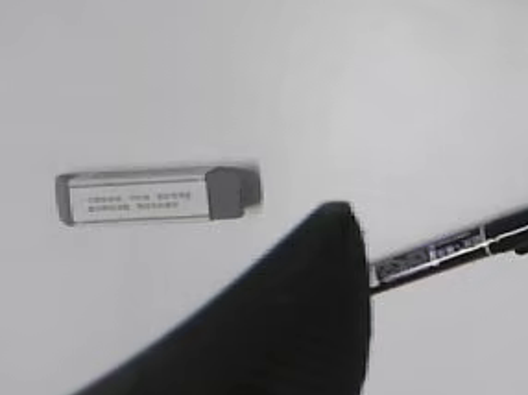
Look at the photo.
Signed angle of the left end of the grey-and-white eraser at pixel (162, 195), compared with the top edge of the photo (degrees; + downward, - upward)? 3
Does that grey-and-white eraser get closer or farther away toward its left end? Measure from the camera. farther away
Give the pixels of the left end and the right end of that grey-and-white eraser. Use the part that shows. (57, 201) and (259, 190)
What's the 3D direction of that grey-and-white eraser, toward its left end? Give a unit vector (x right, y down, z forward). (-0.93, 0.03, 0.37)
